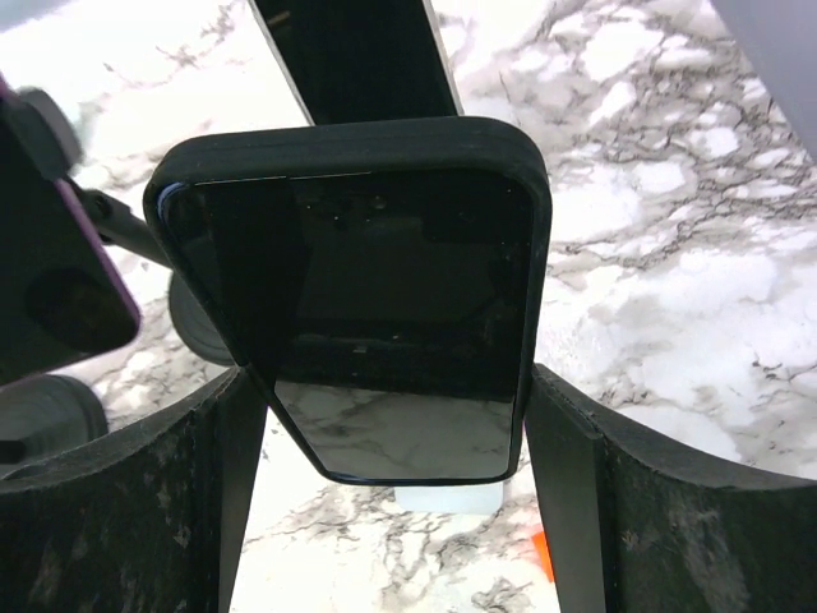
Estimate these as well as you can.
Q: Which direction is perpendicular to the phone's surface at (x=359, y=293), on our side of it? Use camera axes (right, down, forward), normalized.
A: x=-0.08, y=0.76, z=-0.64
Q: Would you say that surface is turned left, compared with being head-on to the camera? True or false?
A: true
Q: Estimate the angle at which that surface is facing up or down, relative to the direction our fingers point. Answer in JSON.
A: {"direction": "none", "degrees": 0}
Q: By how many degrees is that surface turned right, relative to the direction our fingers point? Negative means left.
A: -5
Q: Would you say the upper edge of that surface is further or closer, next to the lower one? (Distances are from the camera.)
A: closer
